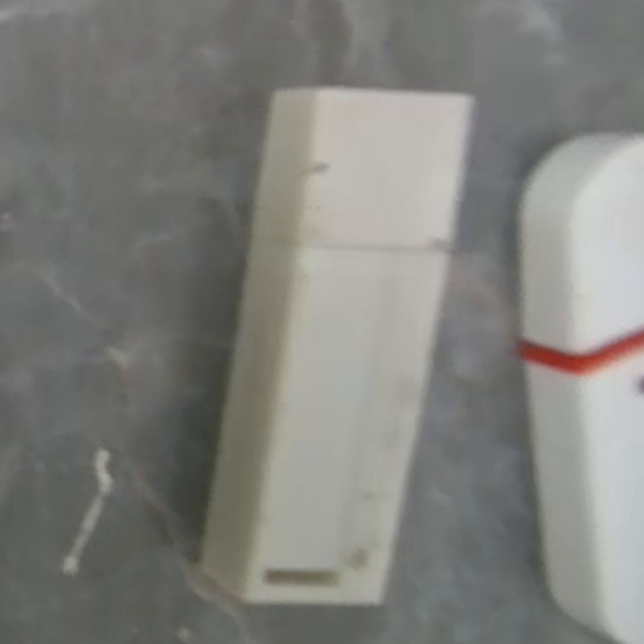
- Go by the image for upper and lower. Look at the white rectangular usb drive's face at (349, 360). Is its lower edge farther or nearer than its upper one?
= farther
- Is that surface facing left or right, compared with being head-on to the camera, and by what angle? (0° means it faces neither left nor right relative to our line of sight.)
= right by 41°
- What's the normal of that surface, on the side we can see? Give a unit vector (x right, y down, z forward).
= (0.63, 0.20, -0.75)
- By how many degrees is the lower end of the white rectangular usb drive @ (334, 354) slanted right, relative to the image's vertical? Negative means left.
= -9
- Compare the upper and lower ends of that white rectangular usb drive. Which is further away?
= the lower end
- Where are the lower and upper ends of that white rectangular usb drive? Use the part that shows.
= (294, 616) and (373, 89)
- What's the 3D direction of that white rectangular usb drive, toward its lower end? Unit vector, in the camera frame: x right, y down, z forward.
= (-0.14, 0.98, 0.15)
